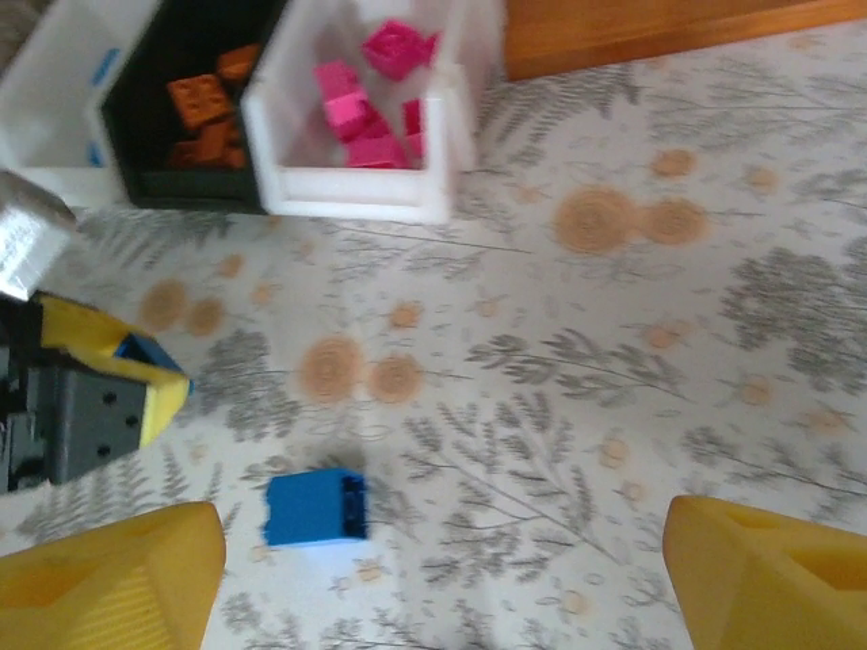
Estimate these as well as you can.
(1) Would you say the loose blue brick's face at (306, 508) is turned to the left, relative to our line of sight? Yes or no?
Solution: yes
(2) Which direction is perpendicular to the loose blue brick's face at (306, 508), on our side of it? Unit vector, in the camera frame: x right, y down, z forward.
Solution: (-0.30, -0.40, -0.87)
